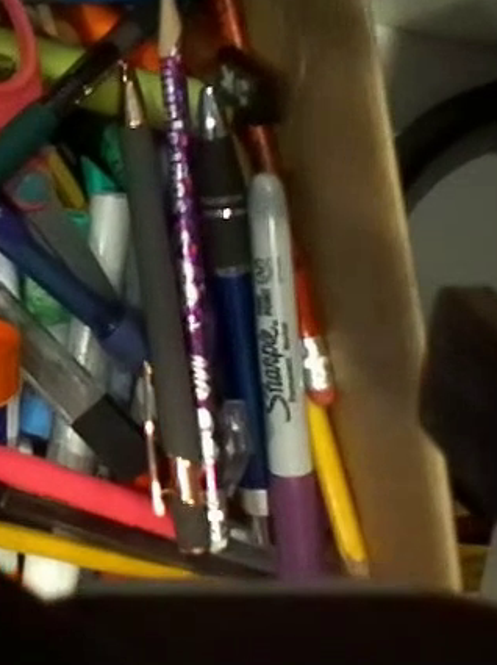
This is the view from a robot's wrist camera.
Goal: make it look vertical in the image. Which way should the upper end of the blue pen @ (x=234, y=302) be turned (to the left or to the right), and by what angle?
Turn it right by 7 degrees.
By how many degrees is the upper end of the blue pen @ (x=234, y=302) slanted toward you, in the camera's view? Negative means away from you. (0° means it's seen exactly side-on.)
16
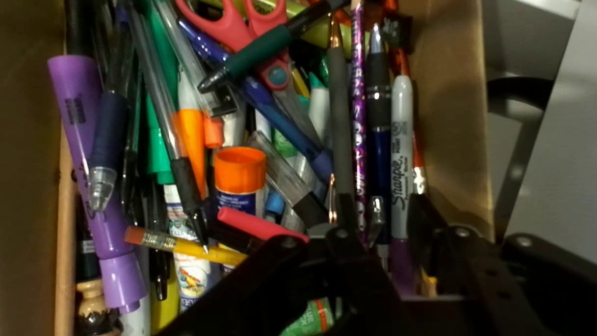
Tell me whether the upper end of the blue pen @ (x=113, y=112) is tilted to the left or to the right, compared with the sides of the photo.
Right.
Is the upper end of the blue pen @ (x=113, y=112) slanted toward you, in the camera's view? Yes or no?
No.
